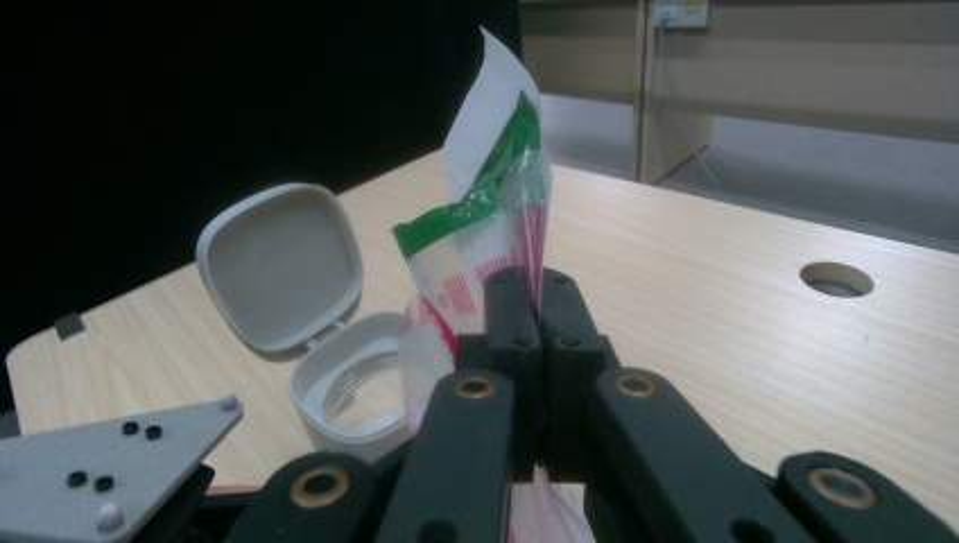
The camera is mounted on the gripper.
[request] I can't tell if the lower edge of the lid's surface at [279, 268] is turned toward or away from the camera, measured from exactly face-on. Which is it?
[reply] away from the camera
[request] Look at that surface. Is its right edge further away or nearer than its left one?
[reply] further away
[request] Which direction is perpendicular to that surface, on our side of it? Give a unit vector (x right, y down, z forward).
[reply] [0.76, 0.28, -0.58]
